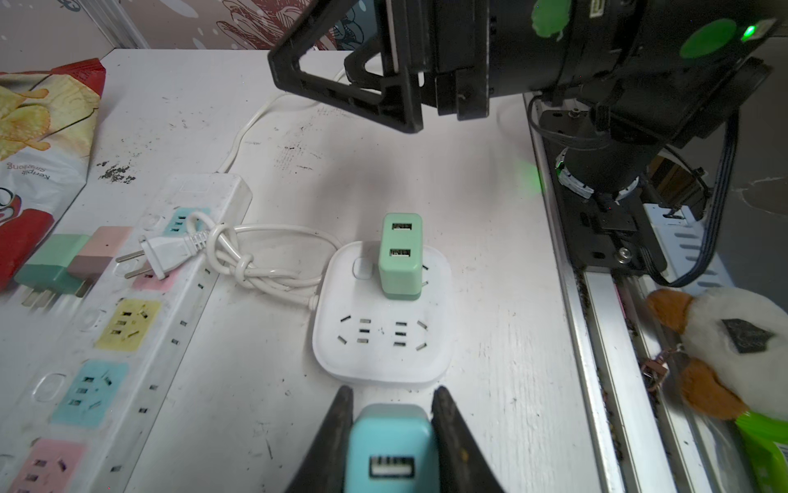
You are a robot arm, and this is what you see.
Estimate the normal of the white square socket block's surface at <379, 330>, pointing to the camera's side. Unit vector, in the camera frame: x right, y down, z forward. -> x=-0.05, y=-0.52, z=-0.85
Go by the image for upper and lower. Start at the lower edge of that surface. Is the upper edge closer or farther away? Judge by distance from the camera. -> Farther away.
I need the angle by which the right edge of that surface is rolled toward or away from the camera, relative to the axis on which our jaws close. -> 4 degrees toward.
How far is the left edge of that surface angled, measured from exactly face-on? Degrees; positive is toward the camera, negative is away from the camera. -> -6
